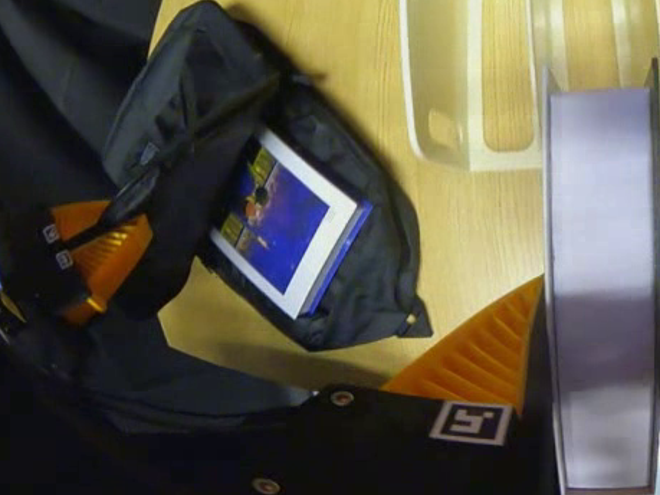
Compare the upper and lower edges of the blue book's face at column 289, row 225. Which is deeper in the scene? lower
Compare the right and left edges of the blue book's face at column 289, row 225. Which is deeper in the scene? left
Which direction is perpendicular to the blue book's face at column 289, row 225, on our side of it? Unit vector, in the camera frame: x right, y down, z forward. x=-0.55, y=0.20, z=-0.81
